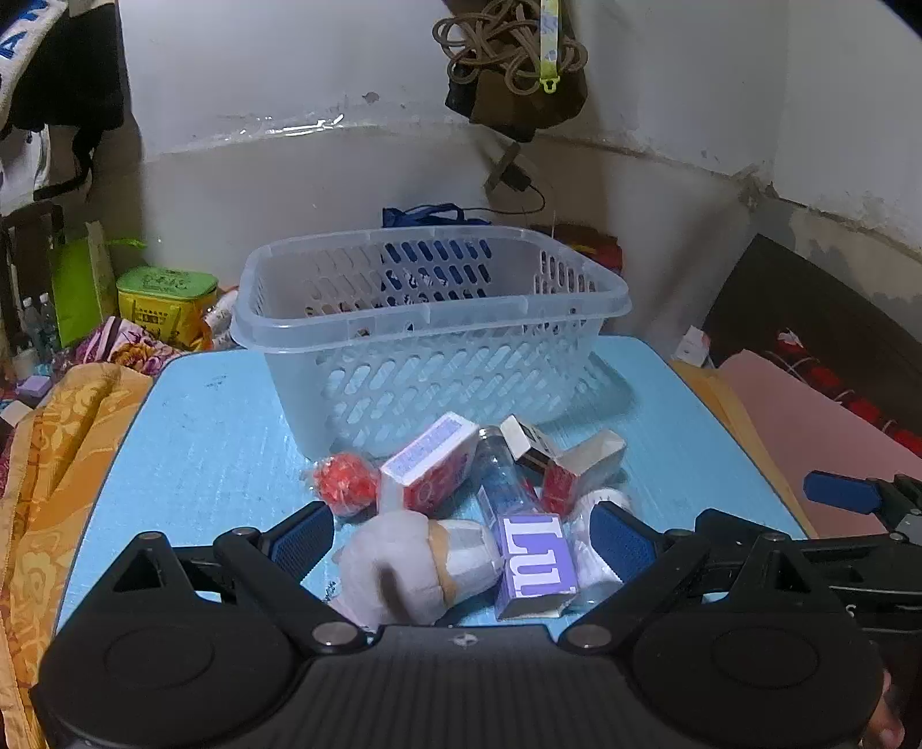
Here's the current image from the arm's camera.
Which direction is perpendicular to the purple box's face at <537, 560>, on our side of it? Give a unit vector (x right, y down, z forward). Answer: (0.07, -0.83, -0.56)
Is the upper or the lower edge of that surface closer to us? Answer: lower
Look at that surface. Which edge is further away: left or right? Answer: right
